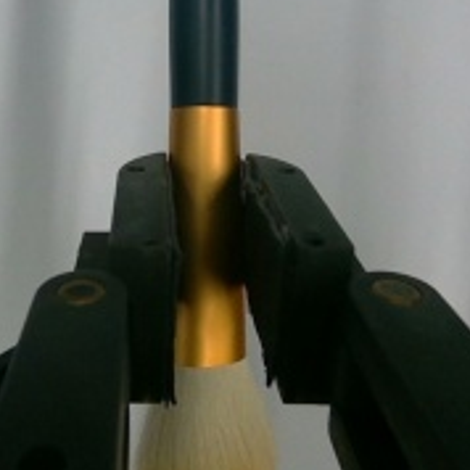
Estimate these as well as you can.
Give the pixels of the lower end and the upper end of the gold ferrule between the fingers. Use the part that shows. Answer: (x=211, y=365) and (x=204, y=106)
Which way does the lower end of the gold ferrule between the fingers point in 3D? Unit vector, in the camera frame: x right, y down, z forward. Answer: x=0.02, y=0.99, z=0.16
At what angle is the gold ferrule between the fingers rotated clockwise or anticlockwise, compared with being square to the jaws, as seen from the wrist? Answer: Anticlockwise by 2 deg.
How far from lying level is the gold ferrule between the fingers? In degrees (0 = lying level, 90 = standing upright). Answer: 3 deg.
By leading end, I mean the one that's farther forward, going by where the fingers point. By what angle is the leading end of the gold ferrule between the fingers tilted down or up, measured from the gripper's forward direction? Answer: Up by 75 deg.
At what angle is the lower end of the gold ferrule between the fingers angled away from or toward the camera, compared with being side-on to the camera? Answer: Away by 10 deg.
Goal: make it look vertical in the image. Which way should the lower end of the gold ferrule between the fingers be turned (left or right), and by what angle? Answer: Turn it left by 1 deg.
